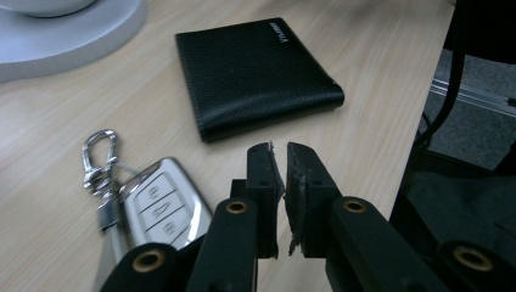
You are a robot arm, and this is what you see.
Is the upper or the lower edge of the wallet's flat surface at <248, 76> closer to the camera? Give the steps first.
Normal (right, down, forward): [0.01, -0.61, -0.80]
Result: lower
